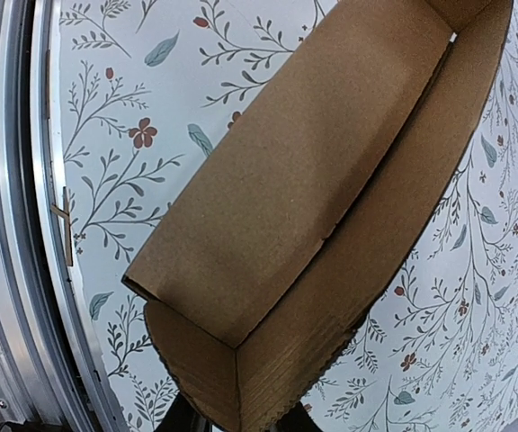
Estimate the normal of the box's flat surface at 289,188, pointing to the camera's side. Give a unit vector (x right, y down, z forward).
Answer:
(0.14, 0.11, -0.98)
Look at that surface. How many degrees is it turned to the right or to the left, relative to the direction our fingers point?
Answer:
4° to the right
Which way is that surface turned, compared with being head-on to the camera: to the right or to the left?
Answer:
To the right
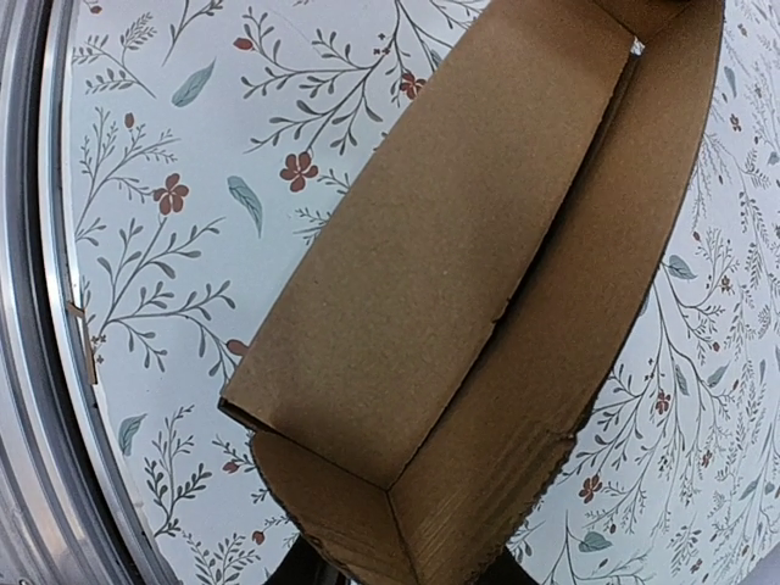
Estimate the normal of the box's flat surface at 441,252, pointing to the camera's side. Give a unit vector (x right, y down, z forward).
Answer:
(0.10, -0.03, -0.99)
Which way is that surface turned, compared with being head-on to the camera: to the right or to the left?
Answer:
To the right
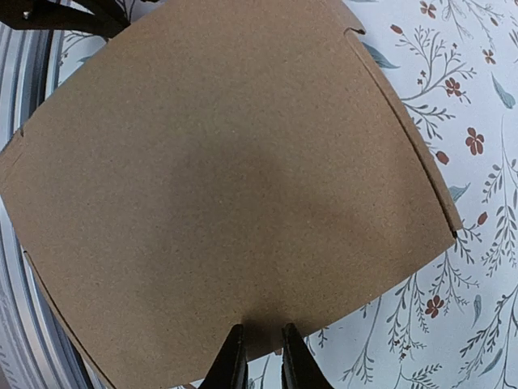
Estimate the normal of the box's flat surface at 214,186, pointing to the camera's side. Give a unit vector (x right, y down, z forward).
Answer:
(-0.05, 0.07, -1.00)
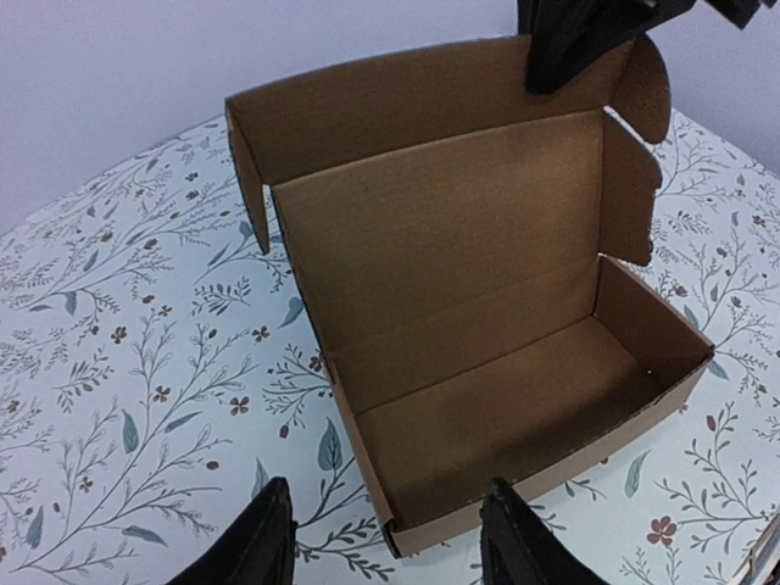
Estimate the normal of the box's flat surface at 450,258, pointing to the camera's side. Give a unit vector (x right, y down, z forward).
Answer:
(0.30, 0.52, -0.80)
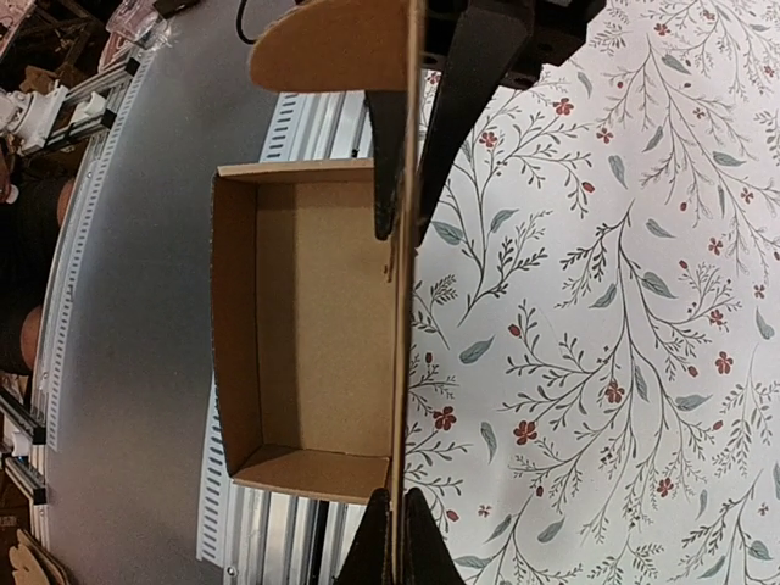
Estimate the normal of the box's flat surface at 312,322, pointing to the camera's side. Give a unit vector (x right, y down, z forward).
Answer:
(-0.20, 0.09, -0.98)
